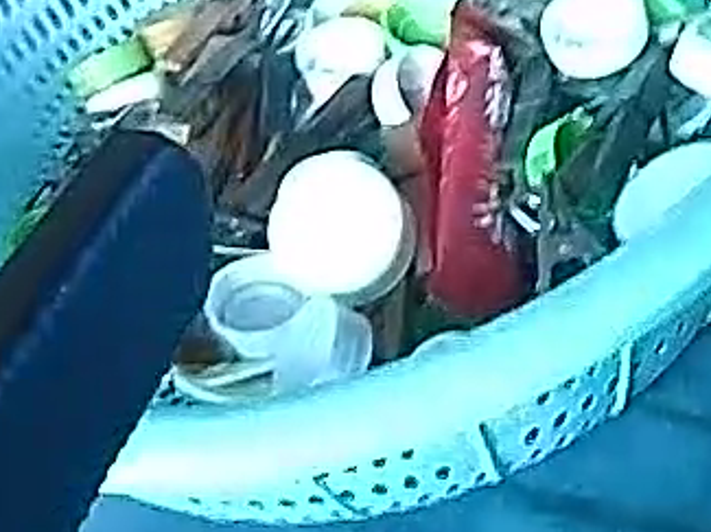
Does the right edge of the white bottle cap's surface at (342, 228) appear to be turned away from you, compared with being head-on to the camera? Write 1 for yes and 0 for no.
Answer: 0
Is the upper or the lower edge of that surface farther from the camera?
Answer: The upper edge
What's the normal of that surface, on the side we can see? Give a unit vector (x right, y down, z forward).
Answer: (-0.31, -0.22, -0.92)
